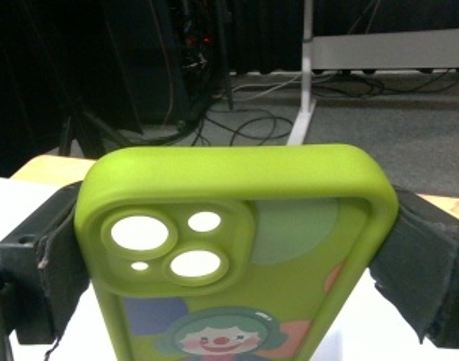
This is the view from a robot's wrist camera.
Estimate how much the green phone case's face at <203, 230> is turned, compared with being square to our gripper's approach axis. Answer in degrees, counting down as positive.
20
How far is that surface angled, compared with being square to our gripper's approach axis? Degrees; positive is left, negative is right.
-4
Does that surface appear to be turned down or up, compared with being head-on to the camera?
Down
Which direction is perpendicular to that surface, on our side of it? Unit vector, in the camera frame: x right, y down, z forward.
[0.15, 0.61, -0.78]
